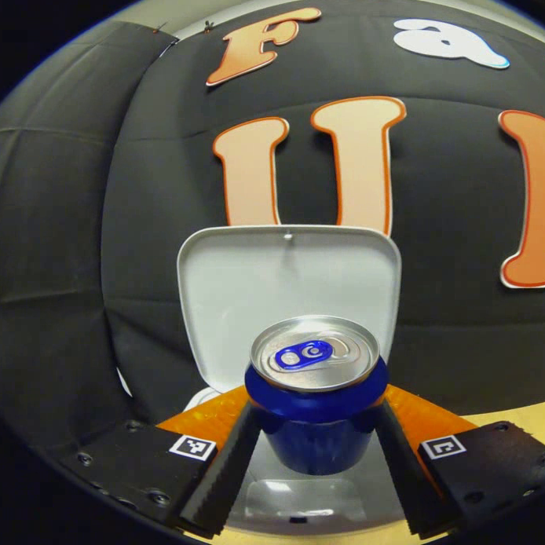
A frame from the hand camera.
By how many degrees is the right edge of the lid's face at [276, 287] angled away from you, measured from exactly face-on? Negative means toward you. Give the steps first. Normal (right, down, forward): x=-0.05, y=0.22, z=-0.97
Result: -2
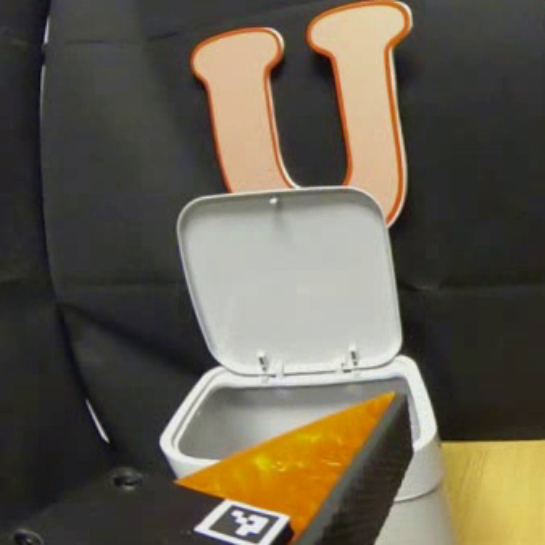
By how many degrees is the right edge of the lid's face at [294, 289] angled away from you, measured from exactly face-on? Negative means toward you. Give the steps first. Normal (right, down, forward): x=-0.12, y=0.31, z=-0.94
Result: -5
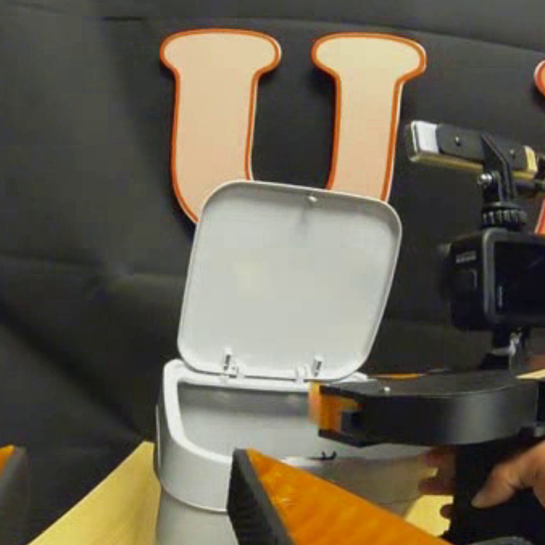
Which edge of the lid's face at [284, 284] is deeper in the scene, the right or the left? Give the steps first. Normal (right, down, forward): x=0.26, y=0.26, z=-0.93
Result: Right.
